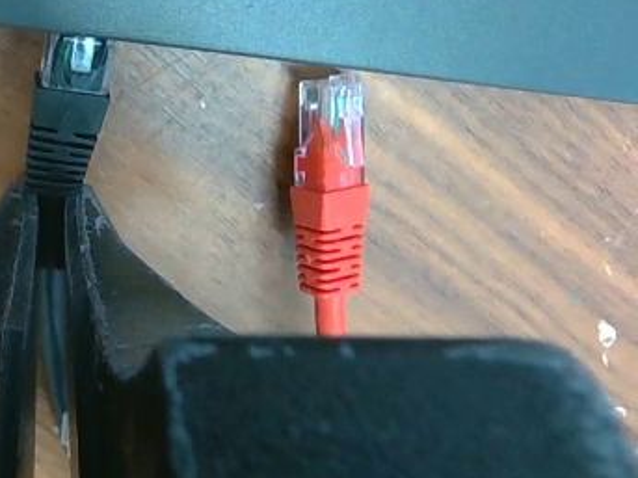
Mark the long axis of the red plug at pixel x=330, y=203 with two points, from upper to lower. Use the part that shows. x=330, y=75 and x=329, y=336
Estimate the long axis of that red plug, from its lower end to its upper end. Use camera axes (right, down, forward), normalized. x=0.03, y=-0.97, z=-0.25
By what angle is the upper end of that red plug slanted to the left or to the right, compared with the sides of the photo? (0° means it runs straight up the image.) 0 degrees
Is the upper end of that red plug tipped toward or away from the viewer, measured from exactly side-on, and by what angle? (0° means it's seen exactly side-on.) 13 degrees toward
